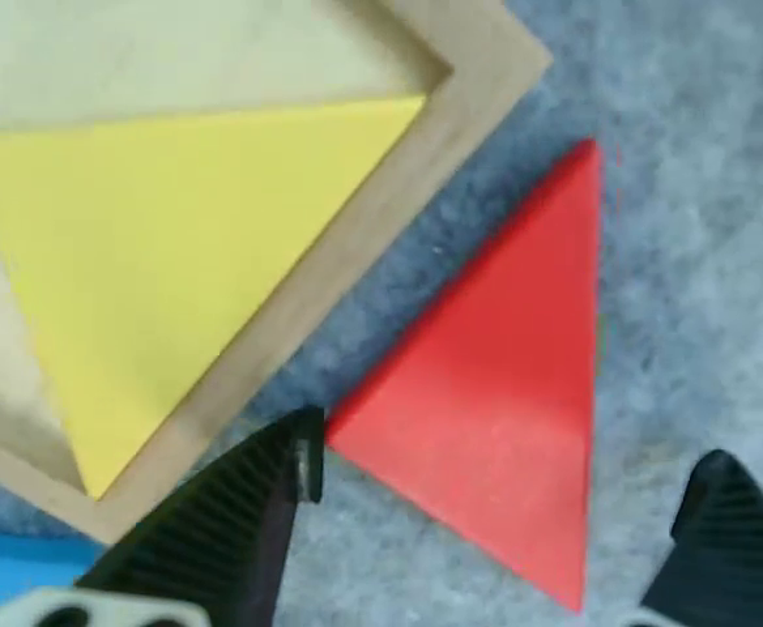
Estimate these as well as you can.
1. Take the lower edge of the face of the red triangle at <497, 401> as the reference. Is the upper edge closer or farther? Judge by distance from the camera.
closer
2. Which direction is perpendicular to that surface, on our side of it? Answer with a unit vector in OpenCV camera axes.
(0.00, 0.40, -0.91)
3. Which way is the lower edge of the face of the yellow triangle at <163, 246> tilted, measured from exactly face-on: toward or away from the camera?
away from the camera
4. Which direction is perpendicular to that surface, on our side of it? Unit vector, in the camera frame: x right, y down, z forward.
(0.03, 0.42, -0.91)
